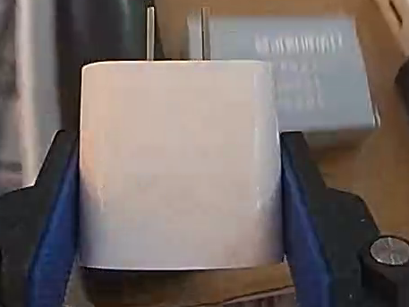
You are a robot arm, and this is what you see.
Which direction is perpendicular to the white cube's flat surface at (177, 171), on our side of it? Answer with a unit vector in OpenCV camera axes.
(0.02, -0.09, -1.00)
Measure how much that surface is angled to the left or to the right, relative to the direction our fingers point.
2° left
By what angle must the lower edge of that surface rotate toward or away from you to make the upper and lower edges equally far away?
Turn it 3° away from me
